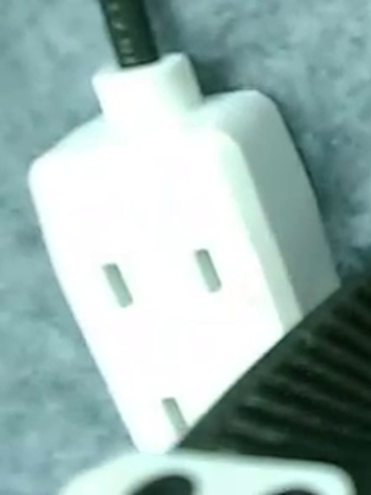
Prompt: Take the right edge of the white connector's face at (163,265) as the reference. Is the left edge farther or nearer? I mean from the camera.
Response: farther

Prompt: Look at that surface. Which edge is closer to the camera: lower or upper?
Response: upper

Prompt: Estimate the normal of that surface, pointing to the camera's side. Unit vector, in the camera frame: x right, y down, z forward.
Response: x=-0.37, y=0.53, z=-0.76

